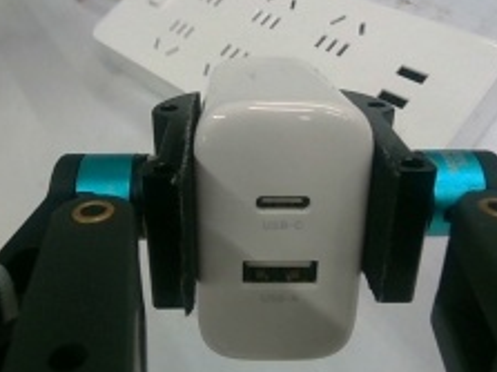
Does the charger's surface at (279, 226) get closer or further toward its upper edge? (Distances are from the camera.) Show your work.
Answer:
Normal (right, down, forward): x=0.02, y=0.35, z=-0.94
Result: Closer
